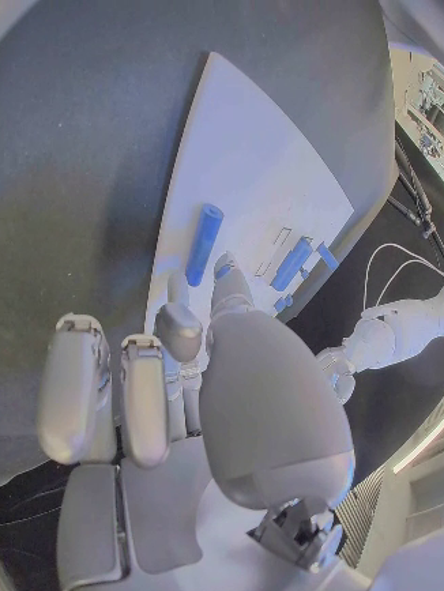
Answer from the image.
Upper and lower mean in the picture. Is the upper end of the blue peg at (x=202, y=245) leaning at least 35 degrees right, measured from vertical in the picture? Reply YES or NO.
NO
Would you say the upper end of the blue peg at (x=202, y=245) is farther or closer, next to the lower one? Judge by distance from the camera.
closer
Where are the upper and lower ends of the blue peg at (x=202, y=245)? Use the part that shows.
(x=215, y=206) and (x=190, y=285)
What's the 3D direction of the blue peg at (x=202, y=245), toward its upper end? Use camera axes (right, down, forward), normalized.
[0.38, -0.66, -0.65]
